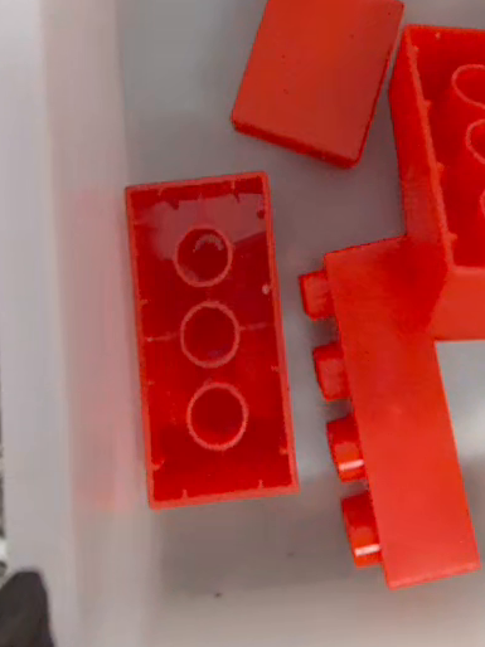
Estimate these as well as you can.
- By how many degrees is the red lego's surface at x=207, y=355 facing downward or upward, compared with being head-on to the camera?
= Down by 5 deg.
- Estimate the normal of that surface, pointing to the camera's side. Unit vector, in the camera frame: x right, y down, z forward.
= (0.01, 0.05, -1.00)
